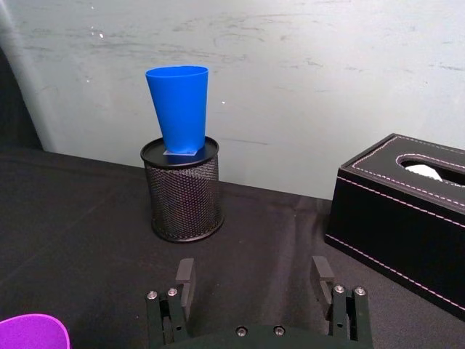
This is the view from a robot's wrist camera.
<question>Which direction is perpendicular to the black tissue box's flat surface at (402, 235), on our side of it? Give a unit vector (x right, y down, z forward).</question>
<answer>x=-0.74, y=0.35, z=-0.58</answer>
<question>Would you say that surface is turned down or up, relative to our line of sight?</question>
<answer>Down.</answer>
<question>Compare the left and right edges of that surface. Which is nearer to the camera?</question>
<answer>Right.</answer>
